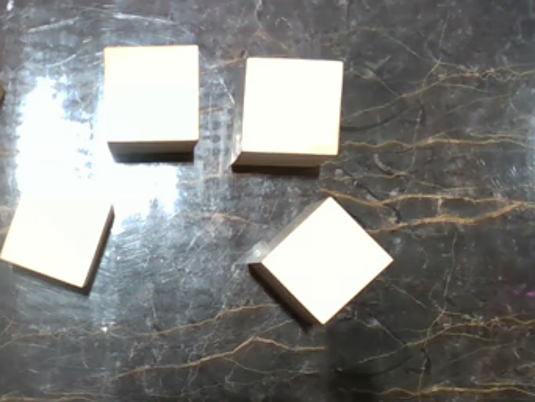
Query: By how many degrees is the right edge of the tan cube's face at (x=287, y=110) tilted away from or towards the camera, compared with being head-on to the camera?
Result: 13 degrees away from the camera
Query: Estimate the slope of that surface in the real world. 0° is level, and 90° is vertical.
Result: 0 degrees
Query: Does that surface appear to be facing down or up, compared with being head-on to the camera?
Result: up
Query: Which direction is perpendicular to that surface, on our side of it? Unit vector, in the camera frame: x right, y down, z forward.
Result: (0.20, -0.09, -0.98)
